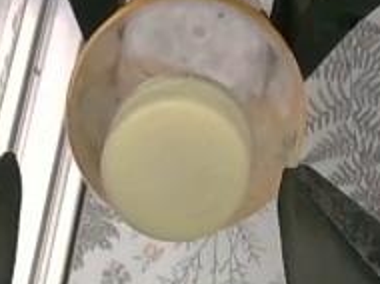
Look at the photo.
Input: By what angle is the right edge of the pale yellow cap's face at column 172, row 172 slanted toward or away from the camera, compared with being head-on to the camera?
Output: away from the camera by 1°
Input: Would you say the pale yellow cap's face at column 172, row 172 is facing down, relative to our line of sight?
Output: yes
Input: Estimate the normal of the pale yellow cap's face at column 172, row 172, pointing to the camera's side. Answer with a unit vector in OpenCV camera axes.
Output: [0.03, 0.33, -0.94]
